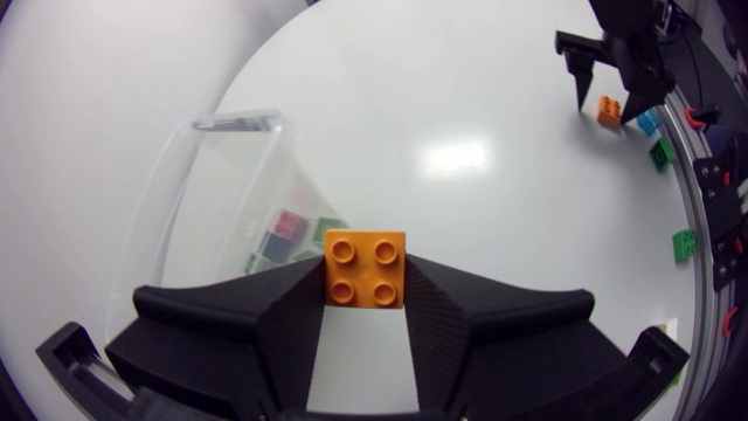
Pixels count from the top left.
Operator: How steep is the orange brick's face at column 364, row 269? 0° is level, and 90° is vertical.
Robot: 26°
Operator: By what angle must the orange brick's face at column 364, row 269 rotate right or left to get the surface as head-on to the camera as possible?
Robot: turn it 2° right
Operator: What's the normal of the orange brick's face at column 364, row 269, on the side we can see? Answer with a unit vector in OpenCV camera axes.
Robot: x=0.01, y=-0.08, z=-1.00
